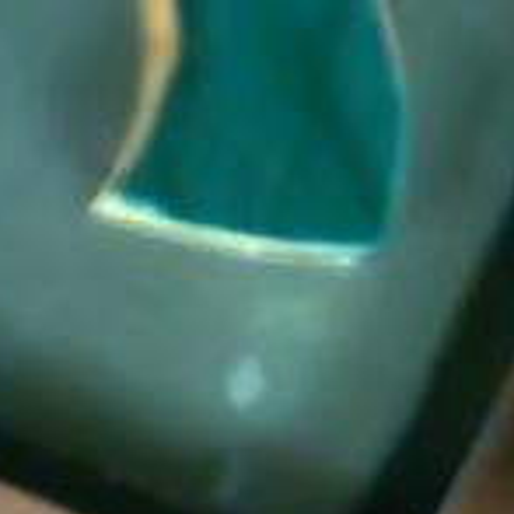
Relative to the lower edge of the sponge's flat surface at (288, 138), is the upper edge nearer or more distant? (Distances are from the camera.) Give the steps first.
Normal (right, down, forward): (0.20, -0.08, -0.98)
Result: More distant.

